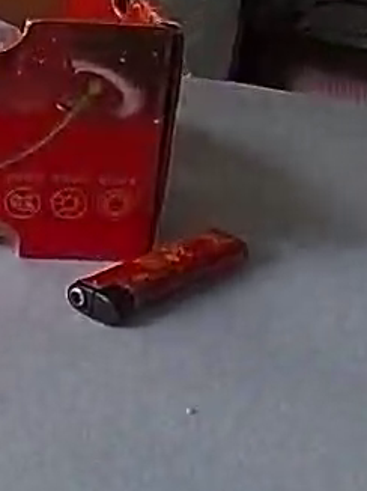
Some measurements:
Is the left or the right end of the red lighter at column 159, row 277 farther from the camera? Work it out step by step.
Ends: left column 75, row 315; right column 244, row 242
Axis, right to left (right, down, forward): x=-0.60, y=0.26, z=-0.76
Result: The right end
